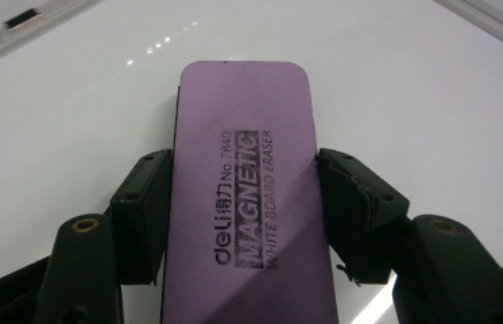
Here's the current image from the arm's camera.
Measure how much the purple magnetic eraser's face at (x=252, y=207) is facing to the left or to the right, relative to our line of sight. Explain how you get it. Normal (right, down, forward): (0.11, -0.40, -0.91)
Result: 7° to the right.
